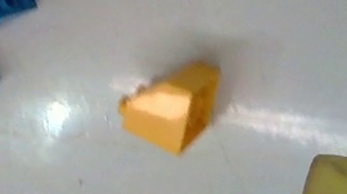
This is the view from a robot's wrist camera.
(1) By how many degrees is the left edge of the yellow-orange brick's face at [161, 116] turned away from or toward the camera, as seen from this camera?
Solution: 29 deg away
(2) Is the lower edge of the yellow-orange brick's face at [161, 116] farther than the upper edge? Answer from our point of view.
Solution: Yes
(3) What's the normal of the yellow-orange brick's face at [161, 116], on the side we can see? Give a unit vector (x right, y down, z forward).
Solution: (-0.43, 0.32, -0.84)
